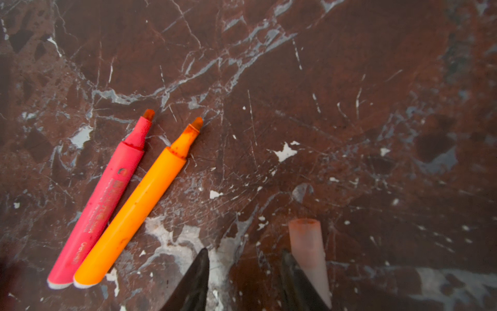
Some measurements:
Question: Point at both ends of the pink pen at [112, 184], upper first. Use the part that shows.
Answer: [151, 109] and [57, 289]

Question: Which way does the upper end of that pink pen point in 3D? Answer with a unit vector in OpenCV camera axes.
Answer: [0.47, -0.88, 0.06]

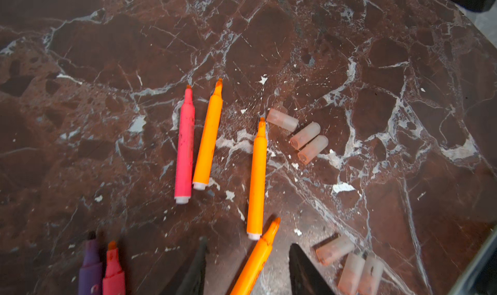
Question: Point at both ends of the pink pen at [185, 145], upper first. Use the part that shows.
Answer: [188, 85] and [182, 203]

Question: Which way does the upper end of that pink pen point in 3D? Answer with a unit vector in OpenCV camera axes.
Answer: [-0.03, -0.96, 0.27]

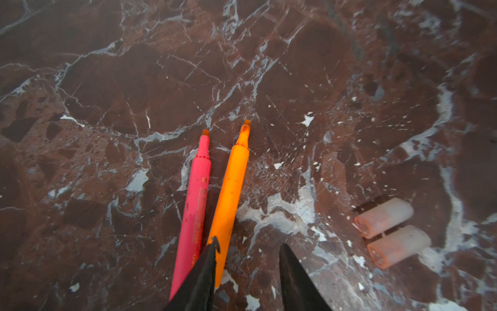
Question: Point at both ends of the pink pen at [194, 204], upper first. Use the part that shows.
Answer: [206, 129] and [180, 299]

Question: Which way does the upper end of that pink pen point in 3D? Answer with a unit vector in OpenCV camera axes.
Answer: [0.08, -0.95, 0.30]

